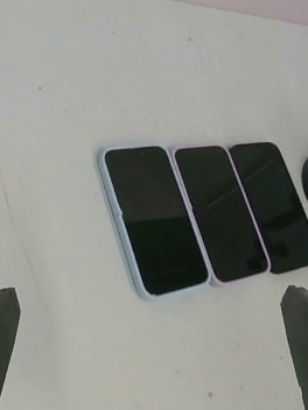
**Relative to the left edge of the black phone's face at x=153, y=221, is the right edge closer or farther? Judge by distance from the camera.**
Farther.

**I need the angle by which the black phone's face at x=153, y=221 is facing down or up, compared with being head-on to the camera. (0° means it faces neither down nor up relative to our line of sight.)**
Up by 23°.

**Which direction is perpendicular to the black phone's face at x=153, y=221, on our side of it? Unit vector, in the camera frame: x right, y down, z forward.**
x=0.42, y=-0.39, z=-0.82

